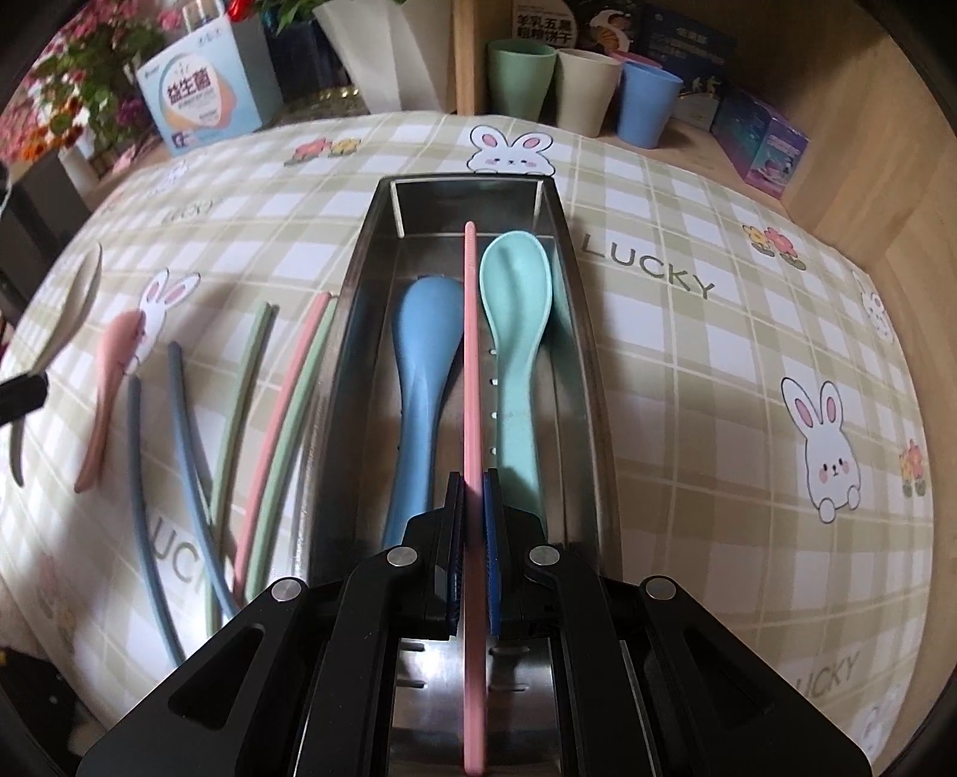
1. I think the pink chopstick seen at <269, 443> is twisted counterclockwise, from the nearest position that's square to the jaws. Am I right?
No
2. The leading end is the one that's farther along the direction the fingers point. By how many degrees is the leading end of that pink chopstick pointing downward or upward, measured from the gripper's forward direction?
49° up
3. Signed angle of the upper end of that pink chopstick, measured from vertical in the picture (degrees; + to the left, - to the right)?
-16
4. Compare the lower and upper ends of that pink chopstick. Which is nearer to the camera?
Lower
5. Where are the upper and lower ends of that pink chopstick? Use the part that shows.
<326, 291> and <236, 600>
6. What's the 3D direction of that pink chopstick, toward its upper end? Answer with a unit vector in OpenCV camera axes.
[0.12, -0.88, 0.45]
